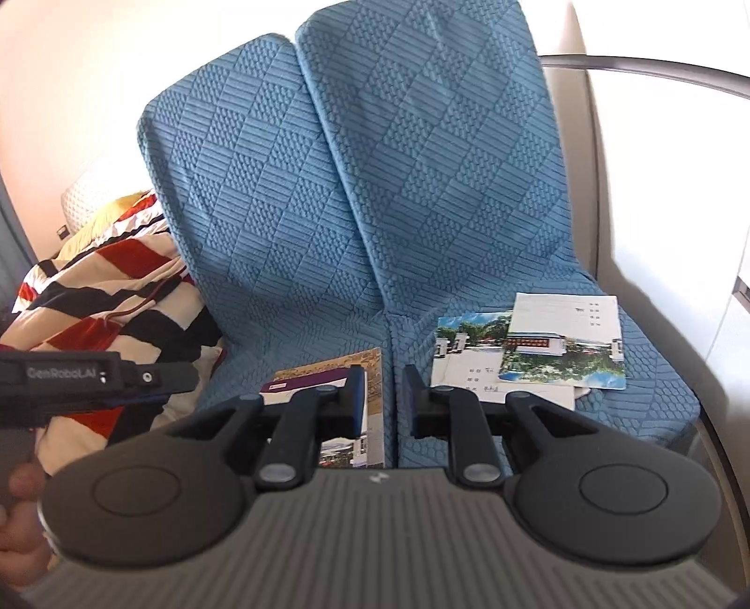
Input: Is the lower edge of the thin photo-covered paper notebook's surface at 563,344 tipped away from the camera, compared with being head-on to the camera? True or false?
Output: false
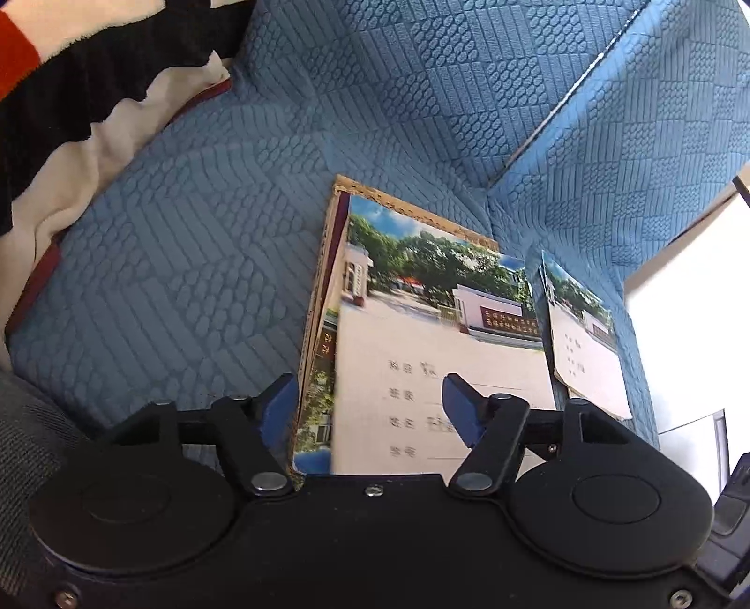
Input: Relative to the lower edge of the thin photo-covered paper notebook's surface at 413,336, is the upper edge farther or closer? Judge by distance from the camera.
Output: farther
